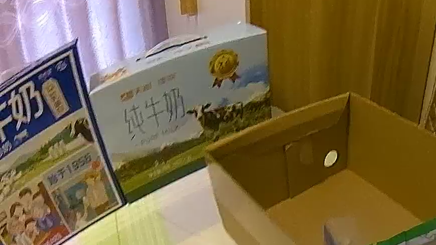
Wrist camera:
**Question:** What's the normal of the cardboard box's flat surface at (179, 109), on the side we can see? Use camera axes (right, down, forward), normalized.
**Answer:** [0.30, 0.34, -0.89]

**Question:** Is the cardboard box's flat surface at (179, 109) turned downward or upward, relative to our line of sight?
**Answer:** down

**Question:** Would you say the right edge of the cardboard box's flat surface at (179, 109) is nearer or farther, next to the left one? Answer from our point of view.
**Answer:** farther

